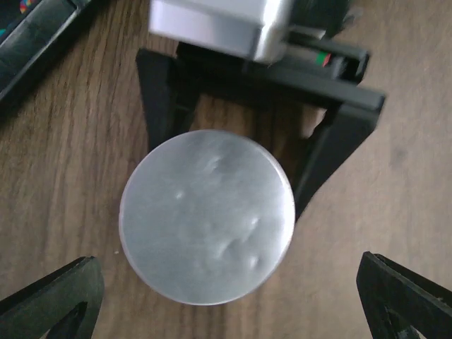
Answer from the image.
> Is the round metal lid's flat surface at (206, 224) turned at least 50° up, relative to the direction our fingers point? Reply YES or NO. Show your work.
Normal (right, down, forward): [-0.01, -0.27, -0.96]
Fingers: [0.01, -0.41, 0.91]
Result: NO
